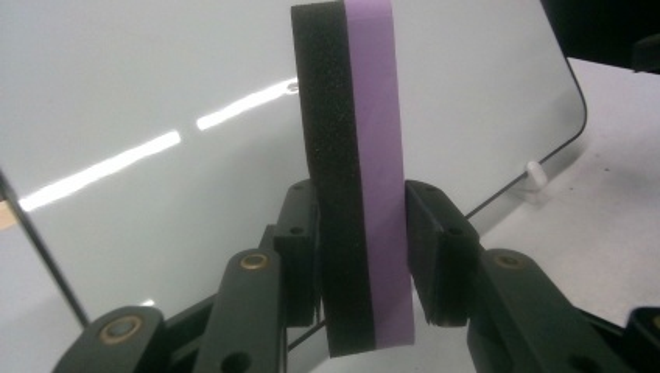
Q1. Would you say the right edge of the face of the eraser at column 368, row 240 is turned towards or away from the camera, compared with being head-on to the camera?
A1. Away

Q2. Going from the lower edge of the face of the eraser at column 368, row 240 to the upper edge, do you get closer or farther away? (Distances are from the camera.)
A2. Closer

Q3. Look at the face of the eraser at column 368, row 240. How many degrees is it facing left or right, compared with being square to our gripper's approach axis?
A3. Right by 5°

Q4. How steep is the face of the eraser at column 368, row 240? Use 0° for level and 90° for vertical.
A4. 56°

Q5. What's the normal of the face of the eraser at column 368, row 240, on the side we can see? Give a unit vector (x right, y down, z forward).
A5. [0.08, 0.12, -0.99]

